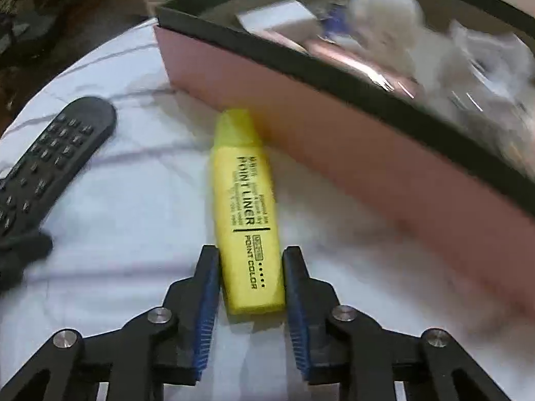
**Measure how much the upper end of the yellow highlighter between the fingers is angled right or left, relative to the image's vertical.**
Left by 7 deg

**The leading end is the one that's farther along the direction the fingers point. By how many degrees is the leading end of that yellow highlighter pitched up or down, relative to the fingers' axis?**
Up by 38 deg

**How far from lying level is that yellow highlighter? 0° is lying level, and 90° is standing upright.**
1 deg

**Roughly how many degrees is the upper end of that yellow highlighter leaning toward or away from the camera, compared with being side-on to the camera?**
Away from the camera by 35 deg

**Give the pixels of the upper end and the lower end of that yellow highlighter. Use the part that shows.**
231,109 and 258,313

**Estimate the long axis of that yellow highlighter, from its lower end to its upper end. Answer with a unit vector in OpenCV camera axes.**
(-0.15, -0.83, 0.53)

